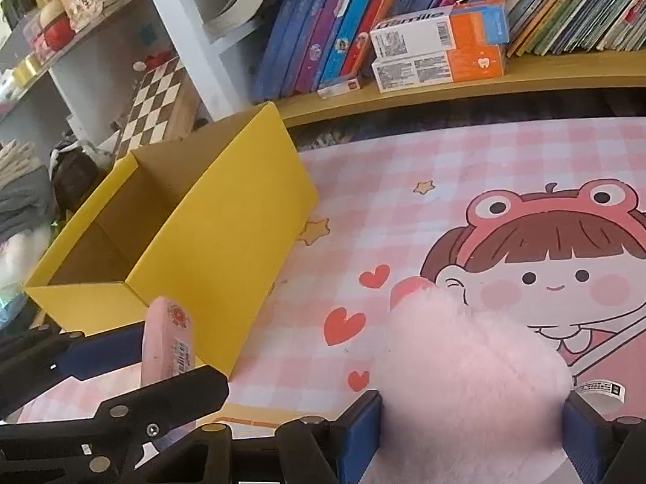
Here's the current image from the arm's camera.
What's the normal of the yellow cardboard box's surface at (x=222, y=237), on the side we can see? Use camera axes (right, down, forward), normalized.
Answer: (0.84, -0.04, -0.54)
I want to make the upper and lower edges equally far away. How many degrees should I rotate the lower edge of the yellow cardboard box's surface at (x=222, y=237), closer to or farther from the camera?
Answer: Turn it 5 degrees farther from the camera
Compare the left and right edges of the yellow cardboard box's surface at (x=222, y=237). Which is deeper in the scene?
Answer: Right
